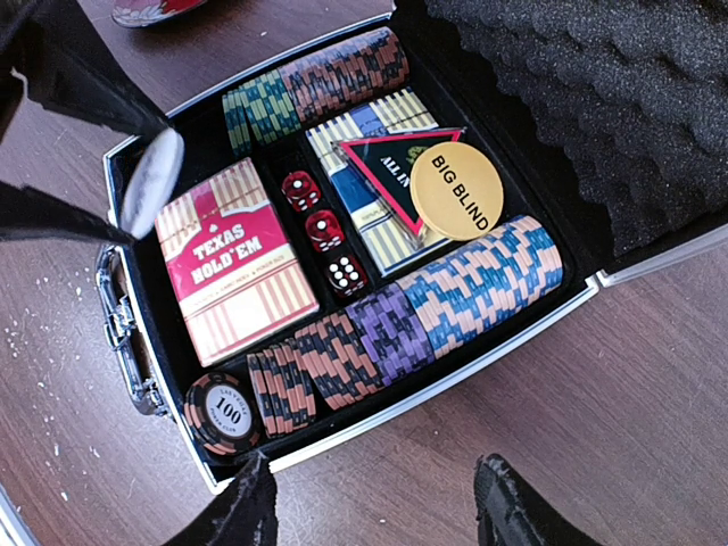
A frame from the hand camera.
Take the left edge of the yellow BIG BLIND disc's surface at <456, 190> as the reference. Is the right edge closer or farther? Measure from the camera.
Farther.
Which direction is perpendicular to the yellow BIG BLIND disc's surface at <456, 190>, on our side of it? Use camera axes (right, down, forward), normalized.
x=0.20, y=-0.05, z=-0.98
